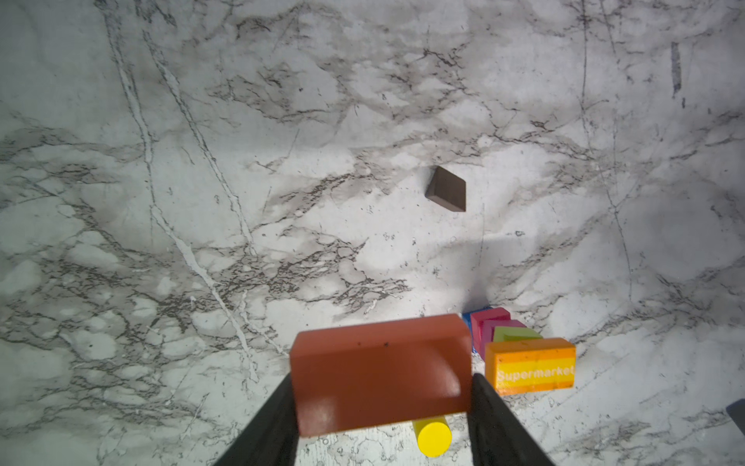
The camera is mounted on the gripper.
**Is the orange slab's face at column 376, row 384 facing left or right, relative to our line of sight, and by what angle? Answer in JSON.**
{"direction": "right", "degrees": 4}

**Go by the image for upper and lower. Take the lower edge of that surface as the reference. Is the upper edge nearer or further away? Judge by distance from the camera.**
nearer

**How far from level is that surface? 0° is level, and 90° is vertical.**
3°

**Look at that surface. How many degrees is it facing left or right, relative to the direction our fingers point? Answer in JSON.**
{"direction": "right", "degrees": 4}

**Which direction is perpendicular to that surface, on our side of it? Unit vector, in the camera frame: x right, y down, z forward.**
(0.04, 0.12, -0.99)

